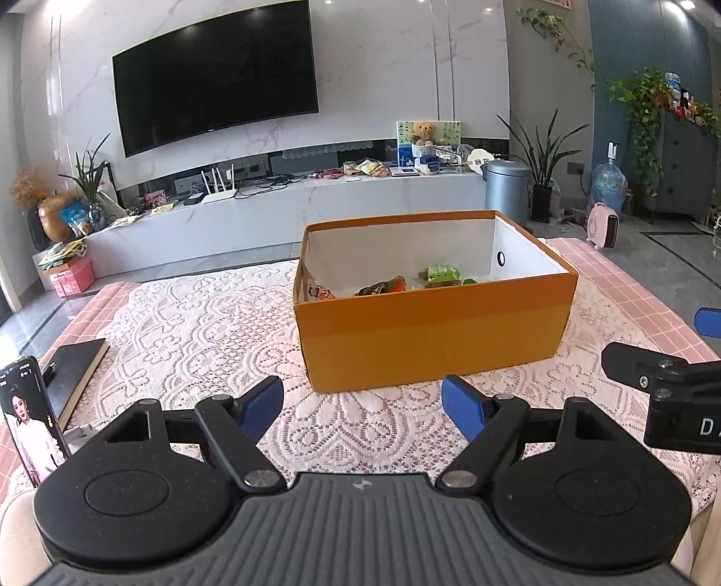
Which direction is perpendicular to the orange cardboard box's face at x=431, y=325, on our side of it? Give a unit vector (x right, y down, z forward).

(0.09, 0.51, -0.85)

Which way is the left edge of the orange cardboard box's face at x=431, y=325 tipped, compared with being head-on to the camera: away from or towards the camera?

towards

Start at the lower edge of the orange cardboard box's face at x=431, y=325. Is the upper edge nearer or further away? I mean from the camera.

nearer

